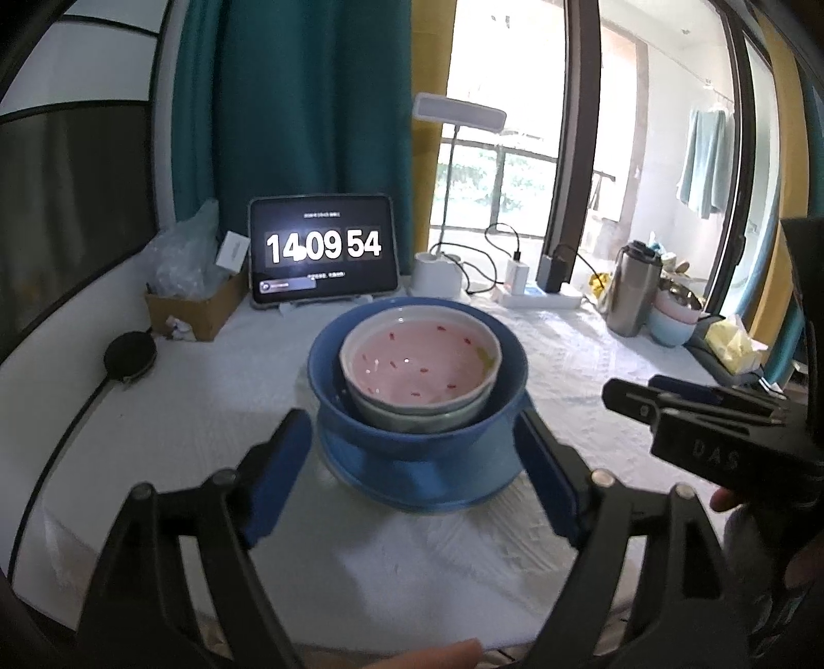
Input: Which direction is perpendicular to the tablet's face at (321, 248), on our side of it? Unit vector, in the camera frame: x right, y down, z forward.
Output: [0.39, 0.03, -0.92]
